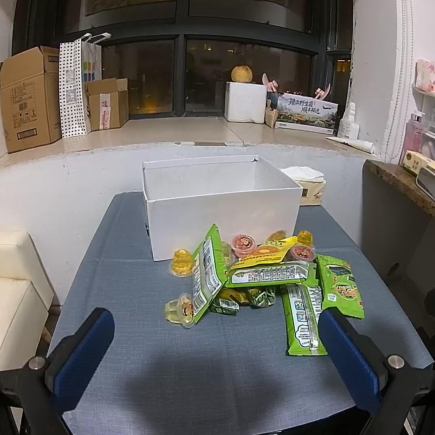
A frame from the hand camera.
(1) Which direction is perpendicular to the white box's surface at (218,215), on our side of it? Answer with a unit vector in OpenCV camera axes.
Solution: x=0.30, y=0.50, z=-0.81
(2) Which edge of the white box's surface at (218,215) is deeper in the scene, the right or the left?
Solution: Right
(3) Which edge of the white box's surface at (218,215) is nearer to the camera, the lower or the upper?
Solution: Upper
